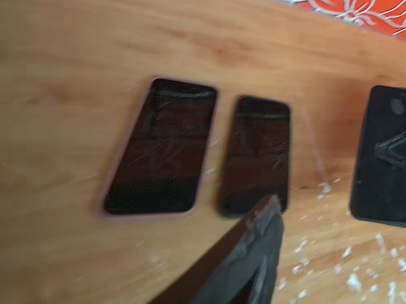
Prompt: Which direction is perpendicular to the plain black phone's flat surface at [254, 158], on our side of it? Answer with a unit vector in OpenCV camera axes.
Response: [0.18, -0.46, -0.87]

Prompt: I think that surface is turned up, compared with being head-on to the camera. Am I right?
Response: Yes.

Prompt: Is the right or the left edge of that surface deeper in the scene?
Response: The right edge.

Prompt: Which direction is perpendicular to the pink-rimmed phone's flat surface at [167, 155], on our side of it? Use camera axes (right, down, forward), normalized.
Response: [0.15, -0.44, -0.88]

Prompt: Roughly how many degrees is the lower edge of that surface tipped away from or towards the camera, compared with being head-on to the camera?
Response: Towards the camera by 26 degrees.

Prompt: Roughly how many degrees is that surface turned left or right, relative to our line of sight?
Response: Right by 6 degrees.

